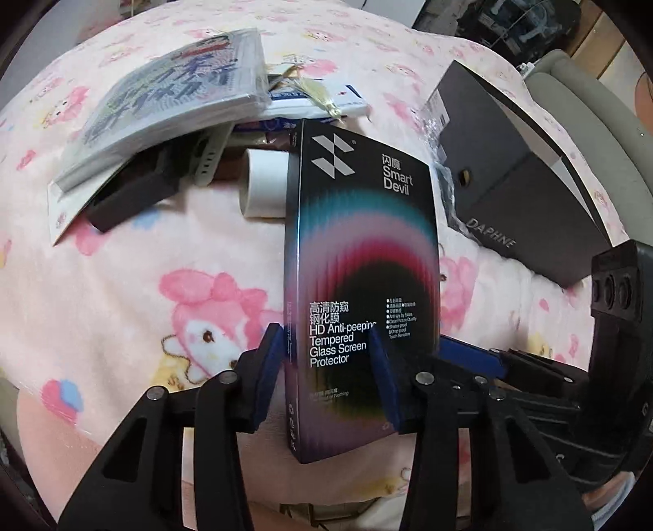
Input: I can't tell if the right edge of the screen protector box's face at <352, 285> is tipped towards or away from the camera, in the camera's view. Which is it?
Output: away from the camera
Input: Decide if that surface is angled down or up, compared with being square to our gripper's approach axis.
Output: up
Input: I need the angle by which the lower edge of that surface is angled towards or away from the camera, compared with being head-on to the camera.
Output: 3° towards the camera
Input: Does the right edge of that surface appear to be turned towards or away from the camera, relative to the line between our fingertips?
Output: away from the camera
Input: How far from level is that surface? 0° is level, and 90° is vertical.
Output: 18°
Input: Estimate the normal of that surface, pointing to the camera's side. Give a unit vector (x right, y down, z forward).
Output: x=0.45, y=-0.11, z=-0.89
